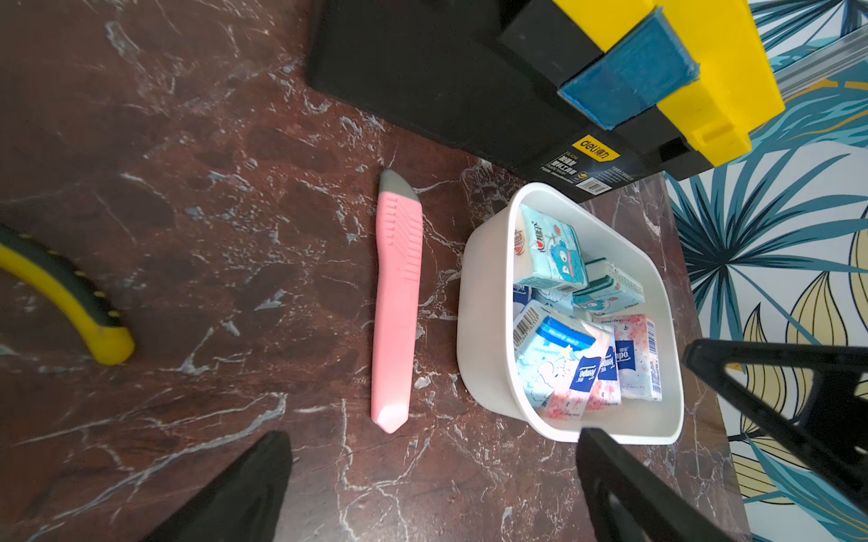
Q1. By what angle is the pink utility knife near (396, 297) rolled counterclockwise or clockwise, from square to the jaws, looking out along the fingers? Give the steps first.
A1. Ends: upper (403, 171); lower (389, 433)
Axis, lower to upper (right, down, forward): (0.03, -0.97, 0.22)
Fingers: (0.00, -0.45, 0.89)
Result: Clockwise by 2°.

